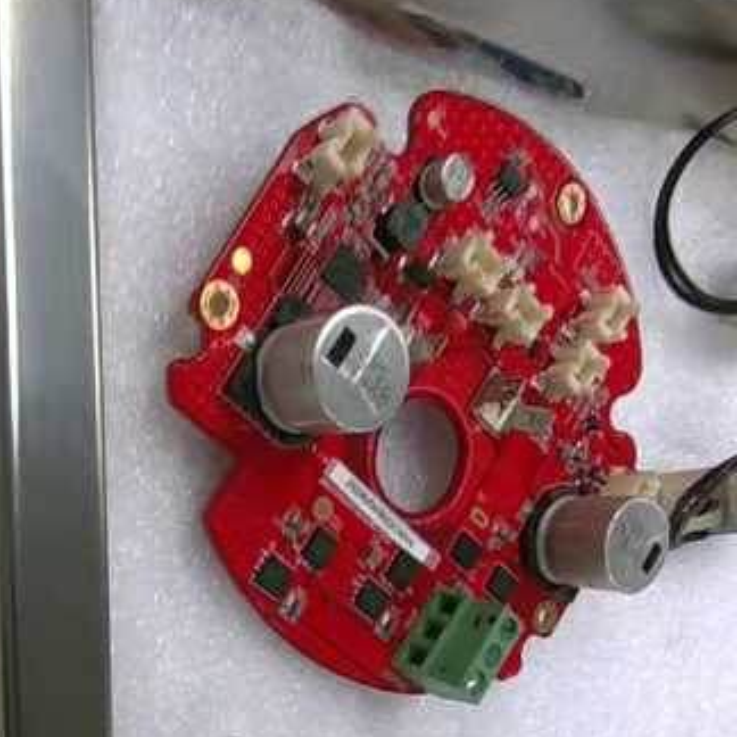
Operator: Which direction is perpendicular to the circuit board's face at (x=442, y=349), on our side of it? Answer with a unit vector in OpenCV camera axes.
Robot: [0.59, -0.06, -0.80]
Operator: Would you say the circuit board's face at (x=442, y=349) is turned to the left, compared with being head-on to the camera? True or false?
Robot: False.
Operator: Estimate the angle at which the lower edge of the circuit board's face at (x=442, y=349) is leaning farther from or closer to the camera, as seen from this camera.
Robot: 5 deg closer to the camera.
